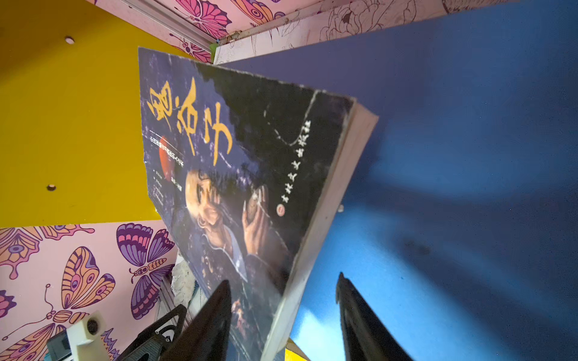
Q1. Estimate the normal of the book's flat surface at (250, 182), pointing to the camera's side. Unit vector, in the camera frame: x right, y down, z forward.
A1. (-0.67, 0.15, -0.72)

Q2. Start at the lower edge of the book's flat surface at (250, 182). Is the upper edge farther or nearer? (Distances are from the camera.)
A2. Nearer

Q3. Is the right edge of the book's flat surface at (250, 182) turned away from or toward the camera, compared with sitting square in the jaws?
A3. Toward the camera

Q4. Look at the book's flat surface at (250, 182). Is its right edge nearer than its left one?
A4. Yes

